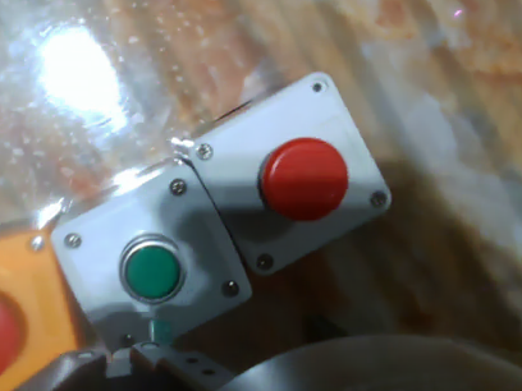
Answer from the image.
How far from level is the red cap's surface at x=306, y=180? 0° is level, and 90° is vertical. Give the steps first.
Normal (right, down, forward): x=0.21, y=0.12, z=-0.97
Up: x=0.24, y=0.10, z=-0.96
Result: 2°

